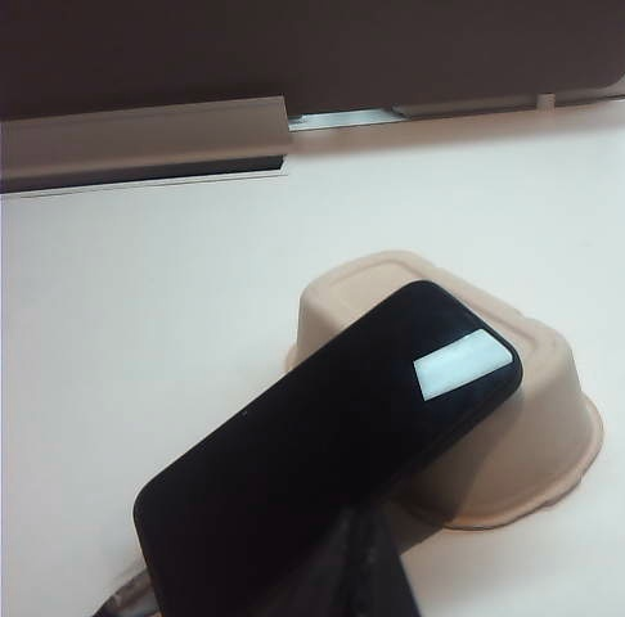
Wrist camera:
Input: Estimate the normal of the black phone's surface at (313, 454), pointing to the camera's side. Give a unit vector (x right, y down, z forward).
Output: x=-0.41, y=-0.64, z=-0.65
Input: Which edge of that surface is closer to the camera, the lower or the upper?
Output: the lower edge
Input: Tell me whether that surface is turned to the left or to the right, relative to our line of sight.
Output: to the left
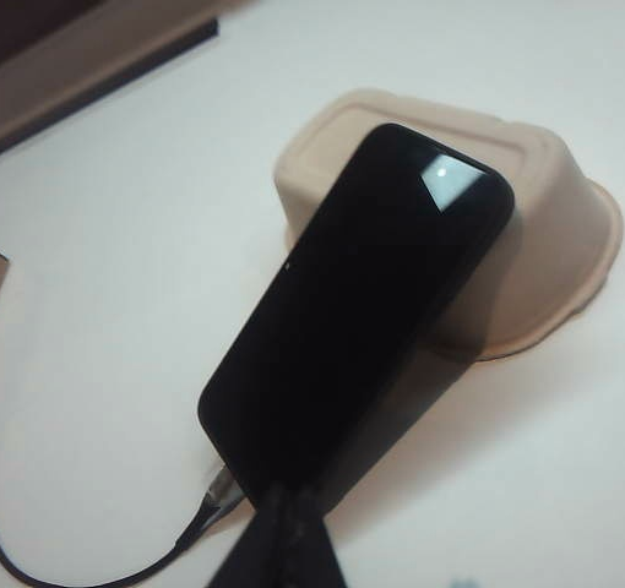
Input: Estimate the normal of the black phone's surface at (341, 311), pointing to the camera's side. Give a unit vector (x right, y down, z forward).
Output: x=-0.60, y=-0.27, z=-0.75
